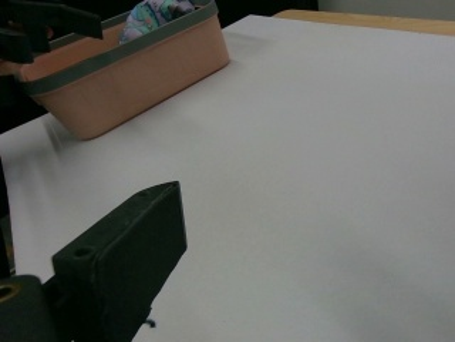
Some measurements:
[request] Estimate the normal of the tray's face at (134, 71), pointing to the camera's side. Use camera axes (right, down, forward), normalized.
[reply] x=0.51, y=0.45, z=-0.73
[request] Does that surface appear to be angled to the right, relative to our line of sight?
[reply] Yes.
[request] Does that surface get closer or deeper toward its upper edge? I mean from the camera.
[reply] Closer.
